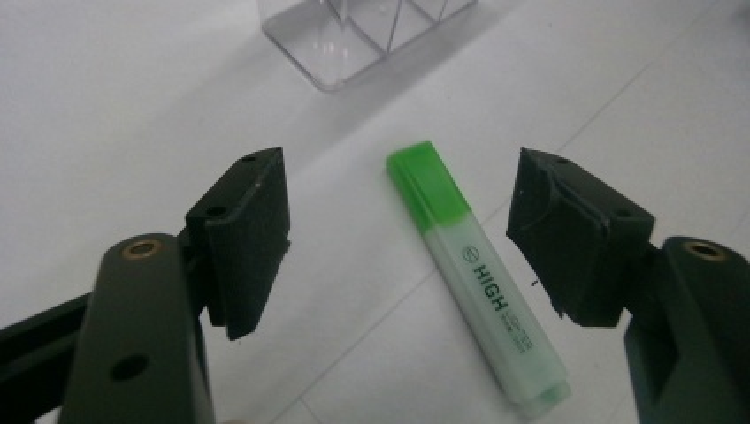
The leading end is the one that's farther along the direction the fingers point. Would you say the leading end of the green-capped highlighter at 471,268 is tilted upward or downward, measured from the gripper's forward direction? up
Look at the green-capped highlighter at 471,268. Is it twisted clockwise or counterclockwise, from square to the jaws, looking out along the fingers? CCW
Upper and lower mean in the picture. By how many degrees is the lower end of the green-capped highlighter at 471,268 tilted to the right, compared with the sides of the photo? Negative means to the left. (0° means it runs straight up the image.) 28
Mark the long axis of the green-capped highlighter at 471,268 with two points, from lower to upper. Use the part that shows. 548,411 and 405,146
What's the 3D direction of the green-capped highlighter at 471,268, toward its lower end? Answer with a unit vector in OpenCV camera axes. (0.41, 0.86, -0.30)
